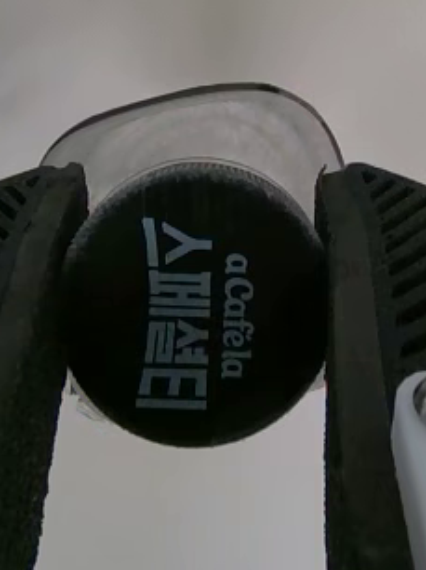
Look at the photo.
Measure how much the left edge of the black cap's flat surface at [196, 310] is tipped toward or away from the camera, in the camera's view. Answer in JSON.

{"direction": "away", "degrees": 3}

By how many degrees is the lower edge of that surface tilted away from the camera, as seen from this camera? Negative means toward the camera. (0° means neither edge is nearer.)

19

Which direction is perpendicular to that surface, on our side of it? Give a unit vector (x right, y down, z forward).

[-0.03, 0.30, -0.95]

